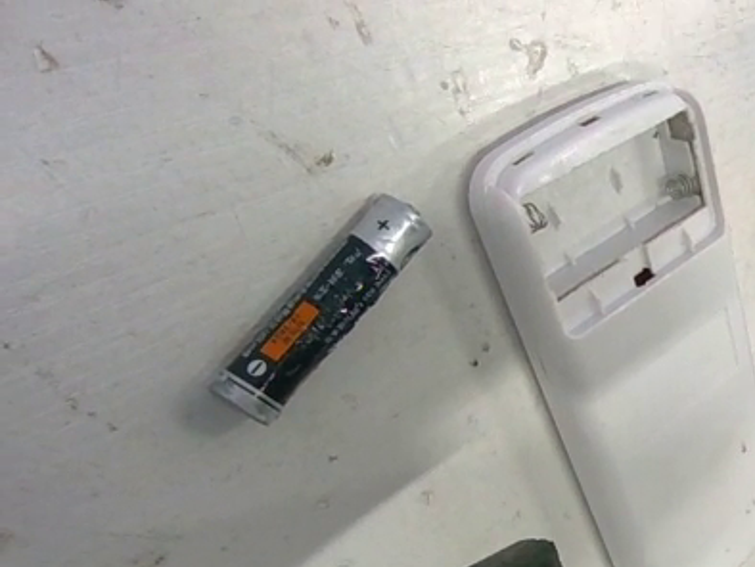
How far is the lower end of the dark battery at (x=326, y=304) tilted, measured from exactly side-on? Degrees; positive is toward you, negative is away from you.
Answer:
8
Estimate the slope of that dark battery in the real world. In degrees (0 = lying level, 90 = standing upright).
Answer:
0°
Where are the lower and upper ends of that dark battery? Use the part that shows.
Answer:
(x=236, y=407) and (x=412, y=207)
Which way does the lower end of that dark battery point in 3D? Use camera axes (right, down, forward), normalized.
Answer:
x=-0.62, y=0.76, z=-0.18
